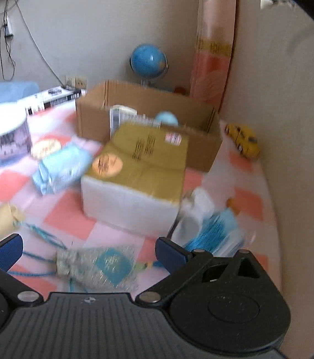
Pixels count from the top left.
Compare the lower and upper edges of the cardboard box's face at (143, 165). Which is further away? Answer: Upper.
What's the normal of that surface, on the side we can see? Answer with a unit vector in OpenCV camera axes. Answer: x=0.21, y=-0.72, z=-0.66
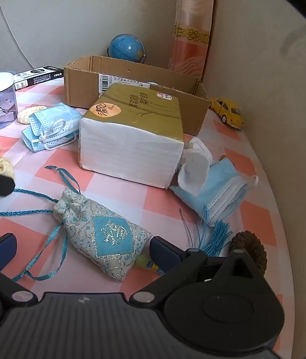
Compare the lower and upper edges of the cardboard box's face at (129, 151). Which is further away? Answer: Lower.
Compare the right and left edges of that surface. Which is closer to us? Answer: Right.
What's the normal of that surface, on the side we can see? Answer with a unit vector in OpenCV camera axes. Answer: x=-0.08, y=0.61, z=-0.79
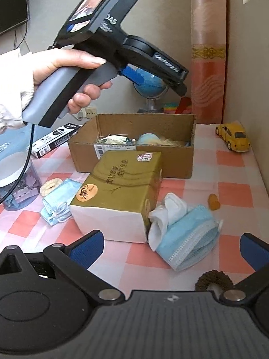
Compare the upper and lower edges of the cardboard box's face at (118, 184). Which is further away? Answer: Upper.
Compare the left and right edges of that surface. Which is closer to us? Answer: Right.
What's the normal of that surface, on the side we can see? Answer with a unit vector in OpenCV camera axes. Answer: x=-0.12, y=-0.78, z=-0.61
